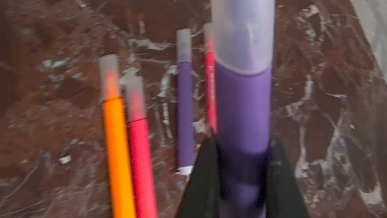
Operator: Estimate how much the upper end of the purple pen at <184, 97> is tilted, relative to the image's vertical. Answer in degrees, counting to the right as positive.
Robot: -1
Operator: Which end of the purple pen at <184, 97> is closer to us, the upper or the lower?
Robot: lower
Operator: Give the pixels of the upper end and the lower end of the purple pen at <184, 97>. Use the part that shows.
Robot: <183, 28> and <186, 175>
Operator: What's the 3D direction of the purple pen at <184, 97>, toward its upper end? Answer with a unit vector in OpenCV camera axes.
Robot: x=-0.06, y=-0.99, z=0.15
